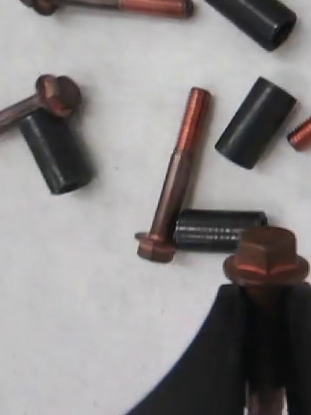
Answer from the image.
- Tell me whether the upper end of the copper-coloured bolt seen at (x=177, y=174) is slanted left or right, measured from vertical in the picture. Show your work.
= Ends: upper (x=202, y=89); lower (x=152, y=261)
Result: right
